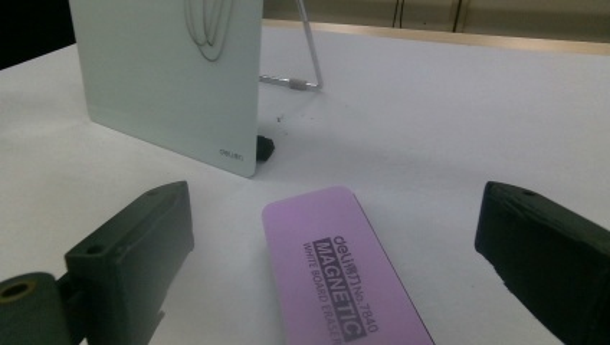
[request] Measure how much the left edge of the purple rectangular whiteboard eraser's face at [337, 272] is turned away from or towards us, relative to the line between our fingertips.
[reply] away from us by 7°
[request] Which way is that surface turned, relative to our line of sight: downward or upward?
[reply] upward
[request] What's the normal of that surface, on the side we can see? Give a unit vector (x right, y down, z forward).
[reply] x=-0.11, y=-0.73, z=-0.67
